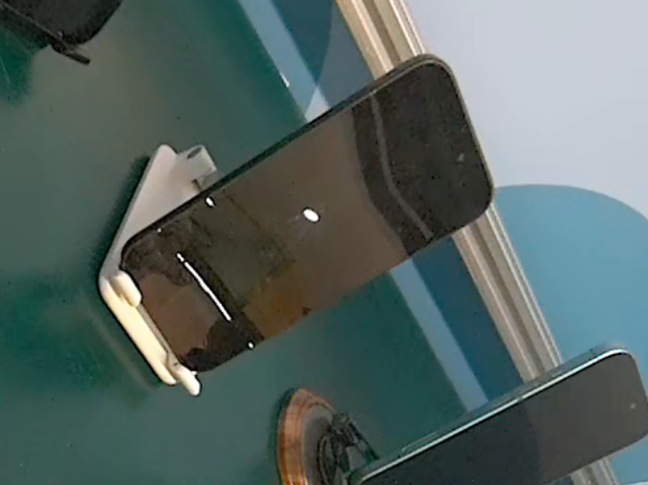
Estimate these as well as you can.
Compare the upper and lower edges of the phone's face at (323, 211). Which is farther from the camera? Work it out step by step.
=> Normal (right, down, forward): (0.24, 0.48, -0.84)
Result: Lower
